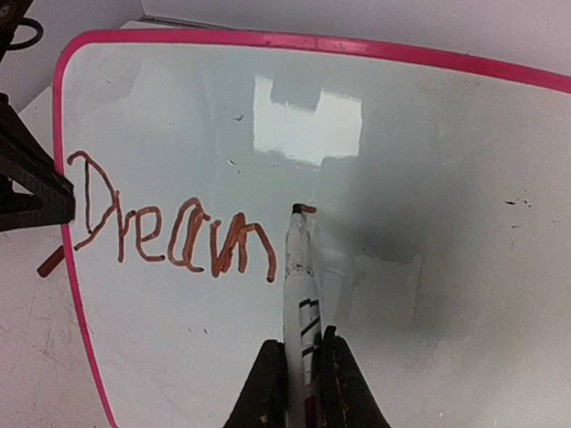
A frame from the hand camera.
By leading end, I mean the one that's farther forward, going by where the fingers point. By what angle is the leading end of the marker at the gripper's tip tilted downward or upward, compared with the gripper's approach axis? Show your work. Ends: upper <298, 204>; lower <304, 427>
Axis, lower to upper (right, down, forward): x=0.02, y=-0.59, z=0.80
Fingers: x=0.03, y=-0.56, z=0.83
Result: Upward by 3 degrees.
